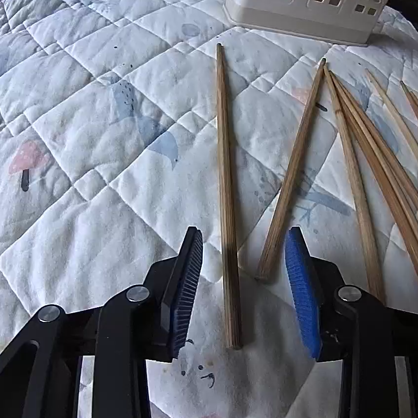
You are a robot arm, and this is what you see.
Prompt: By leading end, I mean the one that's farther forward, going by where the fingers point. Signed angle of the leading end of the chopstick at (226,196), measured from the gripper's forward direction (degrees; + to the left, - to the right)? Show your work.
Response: Ends: upper (221,43); lower (235,349)
Axis, lower to upper (right, down, forward): (-0.01, -0.87, 0.49)
Fingers: (0.10, -0.42, 0.90)
Result: 5

